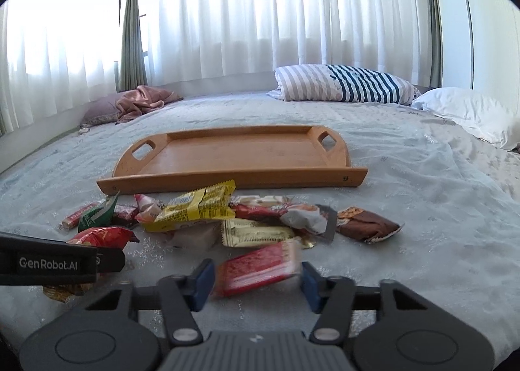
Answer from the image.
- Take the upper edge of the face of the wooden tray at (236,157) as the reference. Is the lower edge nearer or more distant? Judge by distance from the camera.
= nearer
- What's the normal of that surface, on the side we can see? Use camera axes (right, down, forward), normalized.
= (-0.04, -0.90, -0.44)
